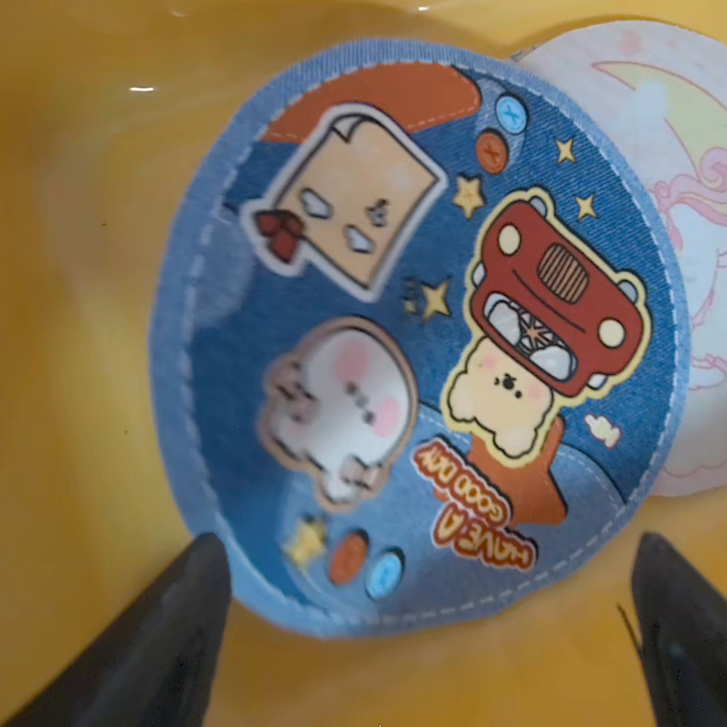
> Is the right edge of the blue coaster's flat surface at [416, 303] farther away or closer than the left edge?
farther away
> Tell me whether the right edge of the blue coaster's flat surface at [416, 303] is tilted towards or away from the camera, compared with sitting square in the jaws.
away from the camera
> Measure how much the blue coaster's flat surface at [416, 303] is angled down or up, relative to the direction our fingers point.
up by 31 degrees
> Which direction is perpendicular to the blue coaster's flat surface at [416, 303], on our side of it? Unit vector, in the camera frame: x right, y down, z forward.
x=0.25, y=0.09, z=-0.96
